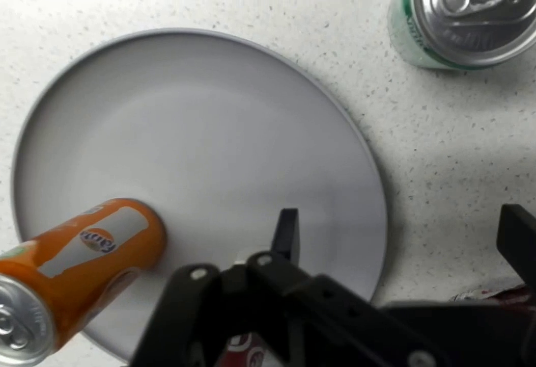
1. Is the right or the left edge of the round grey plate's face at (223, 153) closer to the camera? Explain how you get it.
Normal (right, down, forward): (-0.21, 0.30, -0.93)
Result: right
